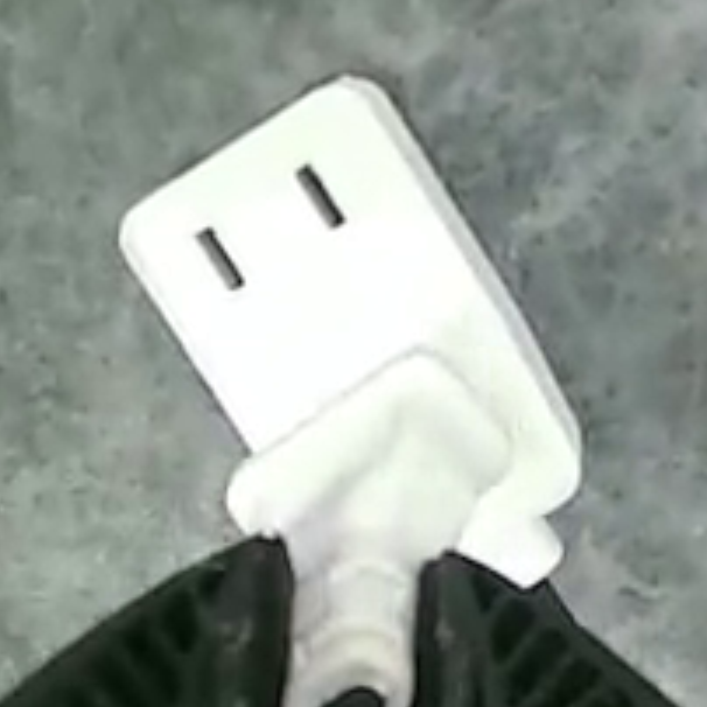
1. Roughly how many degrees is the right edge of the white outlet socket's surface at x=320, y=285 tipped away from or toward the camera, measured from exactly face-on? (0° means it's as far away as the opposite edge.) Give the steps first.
Normal (right, down, forward): (-0.10, 0.17, -0.98)
Result: toward by 7 deg
